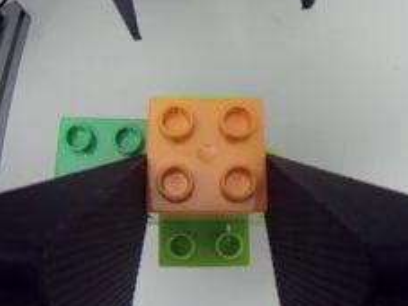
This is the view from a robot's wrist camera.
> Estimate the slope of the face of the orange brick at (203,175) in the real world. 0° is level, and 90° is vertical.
28°
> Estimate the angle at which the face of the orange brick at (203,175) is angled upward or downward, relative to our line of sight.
up by 4°
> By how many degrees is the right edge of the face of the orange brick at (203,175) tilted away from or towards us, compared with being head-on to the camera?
towards by 1°
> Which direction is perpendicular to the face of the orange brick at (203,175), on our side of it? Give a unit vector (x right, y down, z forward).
(-0.02, -0.13, -0.99)
